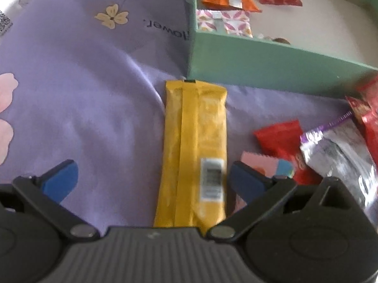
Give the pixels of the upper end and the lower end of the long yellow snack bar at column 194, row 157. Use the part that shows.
column 195, row 80 and column 190, row 232

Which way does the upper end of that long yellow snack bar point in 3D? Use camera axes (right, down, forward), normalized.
(0.03, -0.92, 0.38)

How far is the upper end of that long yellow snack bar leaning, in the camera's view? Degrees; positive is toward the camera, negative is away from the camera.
-21

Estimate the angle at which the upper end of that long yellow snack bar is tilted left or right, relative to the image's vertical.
2° right

